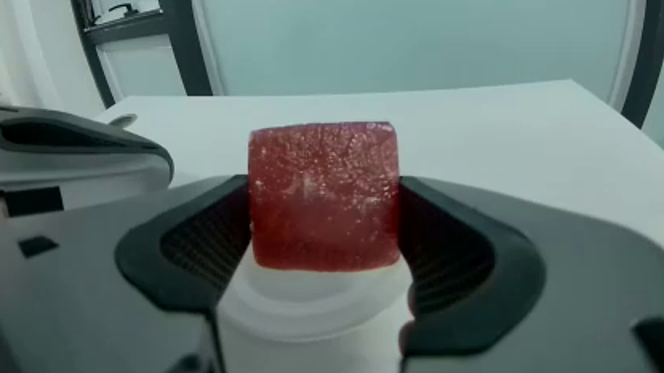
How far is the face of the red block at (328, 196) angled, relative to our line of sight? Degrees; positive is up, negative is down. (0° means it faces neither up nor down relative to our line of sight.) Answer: -13
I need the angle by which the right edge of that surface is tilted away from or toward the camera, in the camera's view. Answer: 3 degrees toward.
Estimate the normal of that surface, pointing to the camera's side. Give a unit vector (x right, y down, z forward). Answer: (-0.04, 0.20, -0.98)
